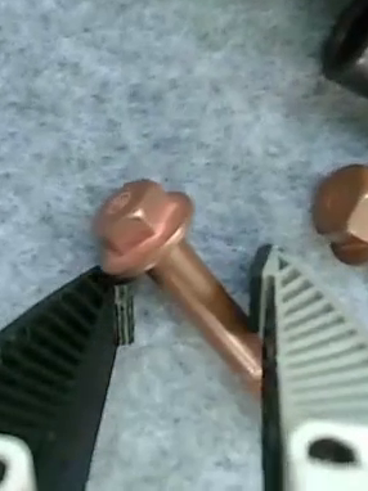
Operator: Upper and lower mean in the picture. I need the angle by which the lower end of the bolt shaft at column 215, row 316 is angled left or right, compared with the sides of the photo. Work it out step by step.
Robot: Ends: lower column 267, row 387; upper column 167, row 249
Result: right by 36°
